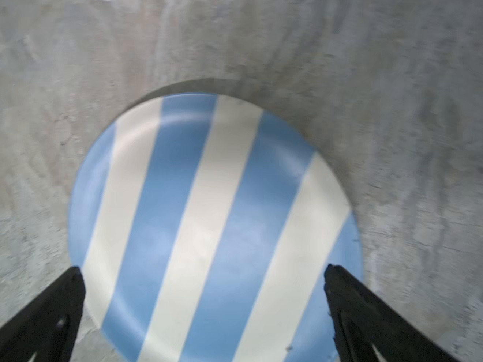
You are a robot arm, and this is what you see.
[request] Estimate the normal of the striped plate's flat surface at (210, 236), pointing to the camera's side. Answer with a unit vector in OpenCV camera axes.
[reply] [-0.10, 0.24, -0.96]
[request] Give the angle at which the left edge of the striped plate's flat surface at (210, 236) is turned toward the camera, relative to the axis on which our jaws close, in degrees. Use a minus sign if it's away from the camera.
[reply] -15
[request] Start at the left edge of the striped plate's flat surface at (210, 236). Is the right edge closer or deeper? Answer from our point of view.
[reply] closer
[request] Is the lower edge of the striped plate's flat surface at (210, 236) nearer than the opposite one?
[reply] no
